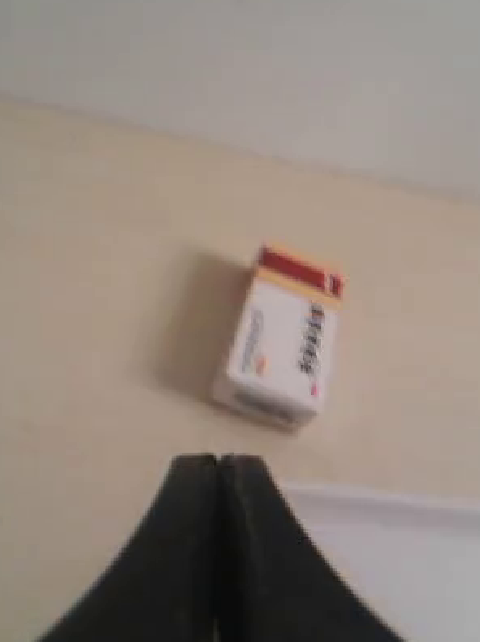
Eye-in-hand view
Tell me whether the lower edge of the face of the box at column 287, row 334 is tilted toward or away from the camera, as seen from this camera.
toward the camera
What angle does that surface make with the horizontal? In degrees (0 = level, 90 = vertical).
1°
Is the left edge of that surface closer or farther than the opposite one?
closer
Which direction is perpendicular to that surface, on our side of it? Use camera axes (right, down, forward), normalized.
x=0.33, y=-0.62, z=-0.71
